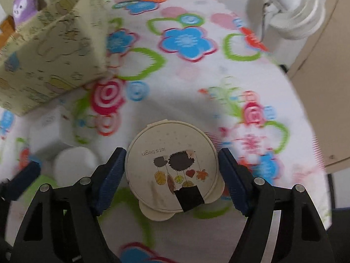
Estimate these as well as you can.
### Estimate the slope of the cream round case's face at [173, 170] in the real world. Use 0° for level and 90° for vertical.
6°

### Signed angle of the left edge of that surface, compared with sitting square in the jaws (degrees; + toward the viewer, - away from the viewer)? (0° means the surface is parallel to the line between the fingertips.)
2

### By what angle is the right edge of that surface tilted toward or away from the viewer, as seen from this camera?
3° away

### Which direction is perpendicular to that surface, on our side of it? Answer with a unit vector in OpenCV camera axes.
[0.06, -0.31, -0.95]

